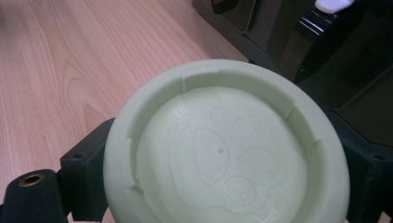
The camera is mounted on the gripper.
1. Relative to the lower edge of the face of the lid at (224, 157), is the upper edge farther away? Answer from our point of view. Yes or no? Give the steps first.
Normal (right, down, forward): x=0.02, y=-0.47, z=-0.88
Result: yes
